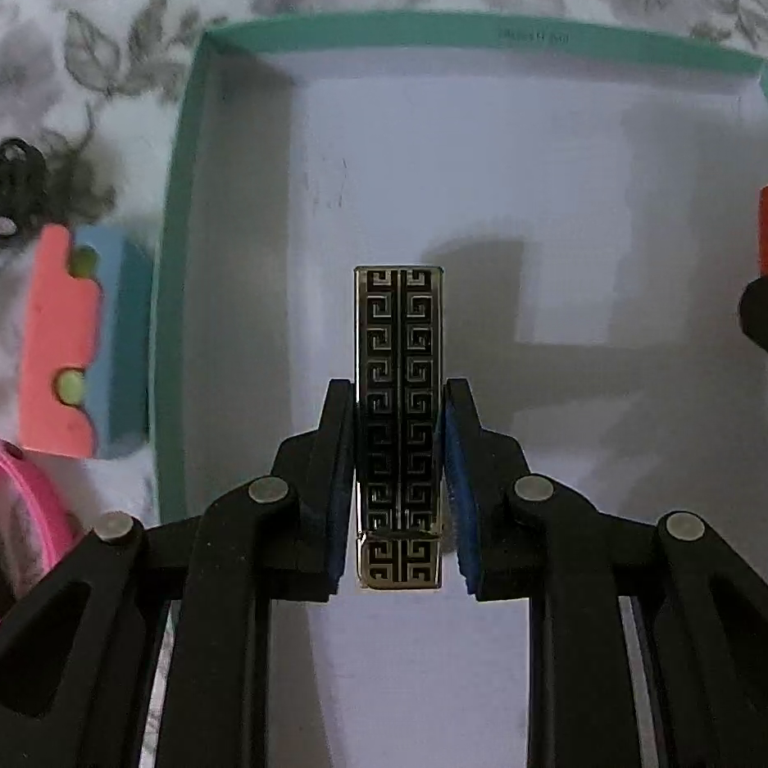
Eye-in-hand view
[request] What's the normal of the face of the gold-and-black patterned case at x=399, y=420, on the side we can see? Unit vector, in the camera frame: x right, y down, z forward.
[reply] [-0.06, 0.12, -0.99]
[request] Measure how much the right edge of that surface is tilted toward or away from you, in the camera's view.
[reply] 2° toward
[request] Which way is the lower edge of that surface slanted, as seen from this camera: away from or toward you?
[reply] Away
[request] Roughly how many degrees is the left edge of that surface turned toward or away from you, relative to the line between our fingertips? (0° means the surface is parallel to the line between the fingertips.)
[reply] 3° away
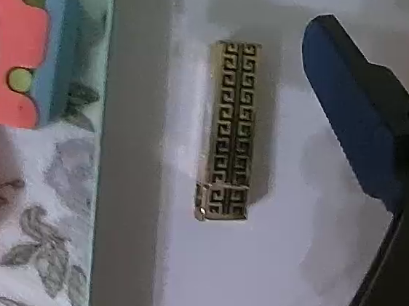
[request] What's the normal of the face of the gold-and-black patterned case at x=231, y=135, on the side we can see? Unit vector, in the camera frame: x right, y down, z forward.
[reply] [0.26, 0.08, -0.96]
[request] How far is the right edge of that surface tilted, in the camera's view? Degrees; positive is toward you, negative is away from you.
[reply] -18
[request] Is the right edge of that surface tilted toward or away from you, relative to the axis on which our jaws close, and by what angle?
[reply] 7° away
